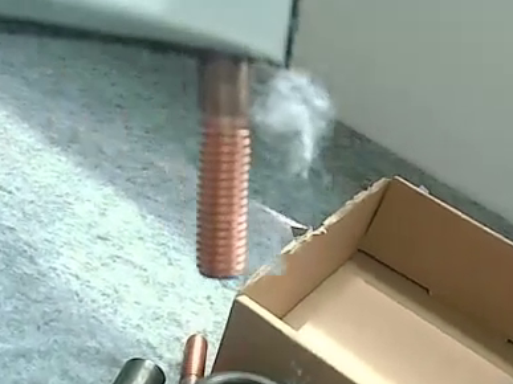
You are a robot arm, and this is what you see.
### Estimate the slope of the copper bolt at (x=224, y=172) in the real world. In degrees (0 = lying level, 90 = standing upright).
50 degrees.

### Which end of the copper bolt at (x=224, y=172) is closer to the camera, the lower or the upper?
Lower.

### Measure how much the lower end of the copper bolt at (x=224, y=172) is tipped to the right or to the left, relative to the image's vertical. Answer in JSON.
{"direction": "left", "degrees": 2}

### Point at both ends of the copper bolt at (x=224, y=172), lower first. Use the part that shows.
(x=221, y=277) and (x=227, y=56)

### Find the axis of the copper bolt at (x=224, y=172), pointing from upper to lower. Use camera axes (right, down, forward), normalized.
(-0.03, 0.99, -0.12)

